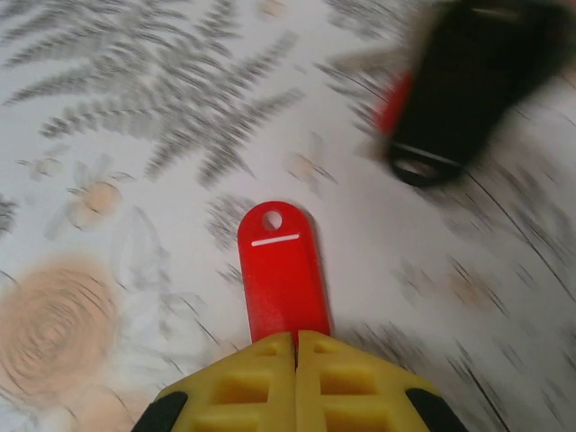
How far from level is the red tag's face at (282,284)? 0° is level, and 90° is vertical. 4°.
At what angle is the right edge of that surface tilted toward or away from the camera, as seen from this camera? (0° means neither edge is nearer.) Toward by 3°.
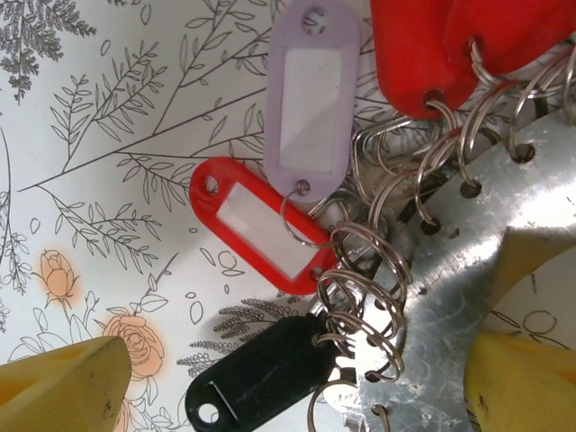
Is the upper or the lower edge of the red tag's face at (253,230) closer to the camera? Upper.
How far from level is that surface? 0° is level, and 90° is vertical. 2°.
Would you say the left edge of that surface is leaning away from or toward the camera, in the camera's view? Away.
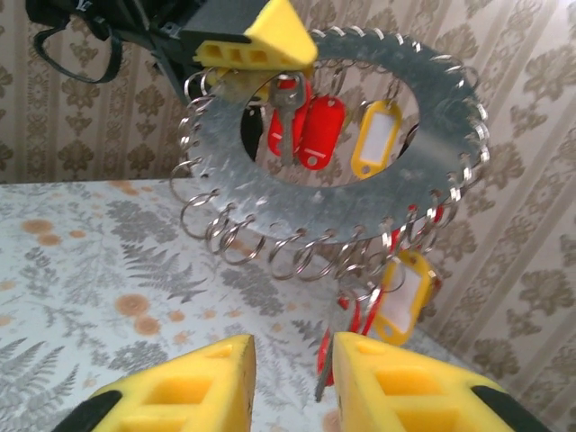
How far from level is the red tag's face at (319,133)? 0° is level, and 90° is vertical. 86°.
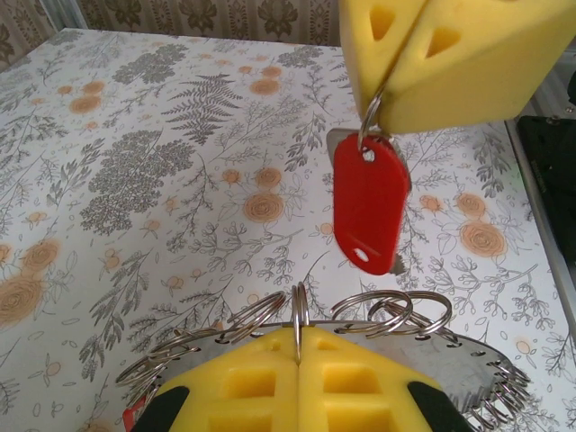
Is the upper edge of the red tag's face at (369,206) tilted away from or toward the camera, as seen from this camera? Toward.
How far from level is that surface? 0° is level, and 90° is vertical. 88°.
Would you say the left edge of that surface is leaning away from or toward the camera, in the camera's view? Away.
